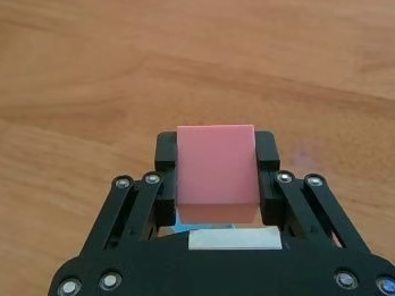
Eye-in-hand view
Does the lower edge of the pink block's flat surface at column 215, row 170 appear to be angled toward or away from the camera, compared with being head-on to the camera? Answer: toward
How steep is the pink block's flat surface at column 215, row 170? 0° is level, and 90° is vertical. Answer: 3 deg
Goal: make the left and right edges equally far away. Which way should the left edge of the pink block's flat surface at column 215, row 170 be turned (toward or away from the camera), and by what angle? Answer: turn it 1 deg toward the camera
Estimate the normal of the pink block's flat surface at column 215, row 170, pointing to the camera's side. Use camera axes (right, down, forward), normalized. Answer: x=-0.05, y=-0.41, z=-0.91
